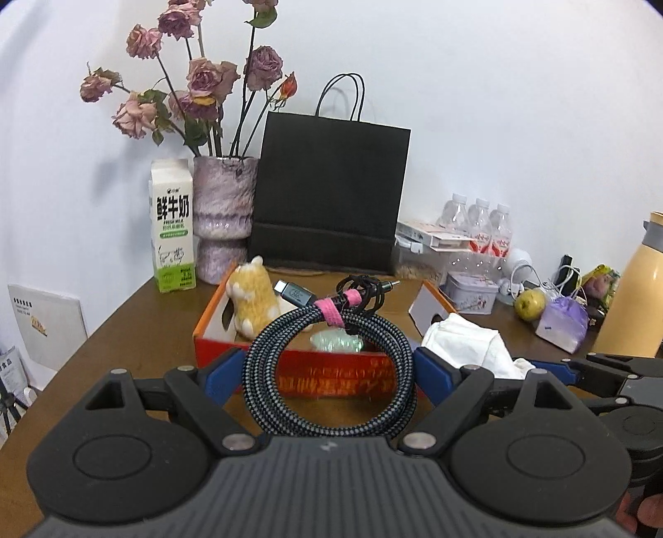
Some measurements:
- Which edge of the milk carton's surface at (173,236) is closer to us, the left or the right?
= left
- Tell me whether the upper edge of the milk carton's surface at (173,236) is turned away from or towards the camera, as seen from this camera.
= towards
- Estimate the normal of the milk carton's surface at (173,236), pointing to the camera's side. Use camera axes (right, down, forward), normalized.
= x=0.61, y=0.33, z=-0.72
